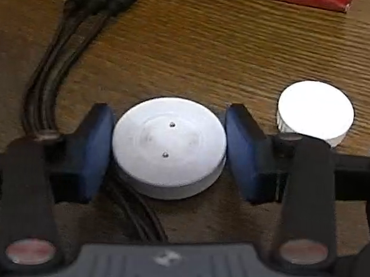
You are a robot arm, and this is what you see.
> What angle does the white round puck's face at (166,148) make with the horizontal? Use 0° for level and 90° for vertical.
5°
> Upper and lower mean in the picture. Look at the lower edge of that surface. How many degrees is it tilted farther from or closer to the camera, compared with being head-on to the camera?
32° closer to the camera
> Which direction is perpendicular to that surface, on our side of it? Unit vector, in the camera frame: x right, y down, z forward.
[0.02, -0.55, -0.84]
